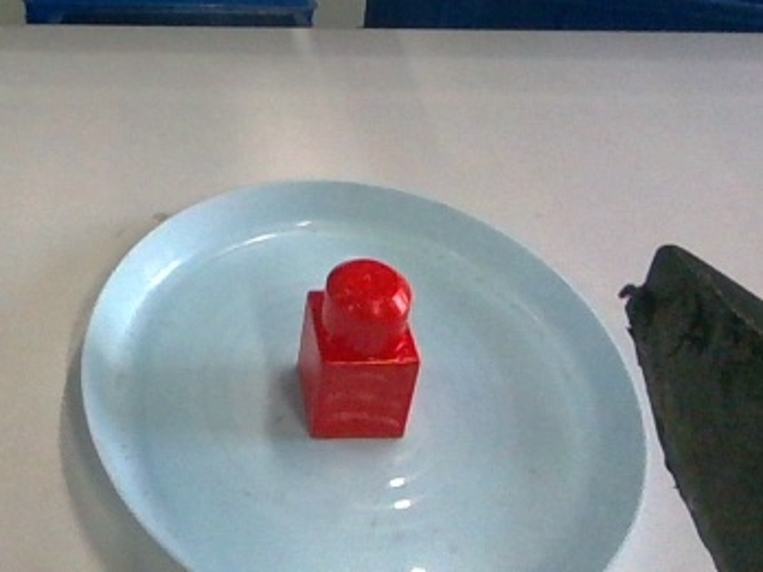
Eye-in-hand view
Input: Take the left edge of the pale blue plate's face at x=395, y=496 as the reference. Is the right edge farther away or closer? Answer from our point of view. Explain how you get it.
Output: Normal (right, down, forward): (0.14, -0.71, -0.69)
Result: Farther away
